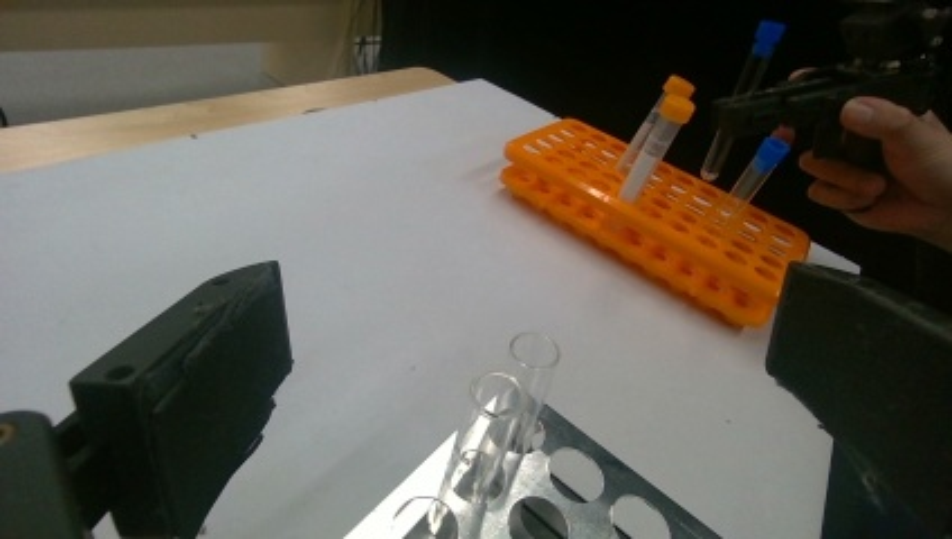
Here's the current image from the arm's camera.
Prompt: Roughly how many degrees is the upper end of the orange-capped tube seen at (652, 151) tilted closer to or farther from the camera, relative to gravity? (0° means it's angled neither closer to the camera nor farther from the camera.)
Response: closer by 3 deg

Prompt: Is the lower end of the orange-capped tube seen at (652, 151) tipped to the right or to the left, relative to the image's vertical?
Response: left

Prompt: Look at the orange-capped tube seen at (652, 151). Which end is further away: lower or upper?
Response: lower

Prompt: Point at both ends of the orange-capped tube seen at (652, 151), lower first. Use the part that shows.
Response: (624, 200) and (682, 97)

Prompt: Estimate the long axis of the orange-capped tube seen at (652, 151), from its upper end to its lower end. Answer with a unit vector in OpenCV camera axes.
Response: [-0.25, 0.70, 0.66]

